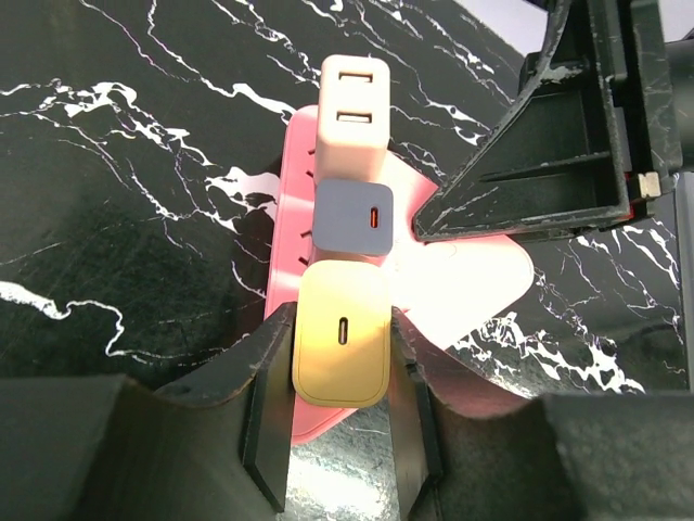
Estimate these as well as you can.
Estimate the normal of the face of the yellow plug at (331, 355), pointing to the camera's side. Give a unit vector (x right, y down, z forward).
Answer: [0.04, -0.35, -0.94]
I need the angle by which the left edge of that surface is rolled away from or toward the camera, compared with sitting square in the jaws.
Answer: 2 deg toward
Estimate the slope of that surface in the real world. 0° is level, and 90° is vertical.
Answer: 24 deg
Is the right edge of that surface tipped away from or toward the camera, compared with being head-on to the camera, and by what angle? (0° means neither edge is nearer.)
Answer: 0 deg
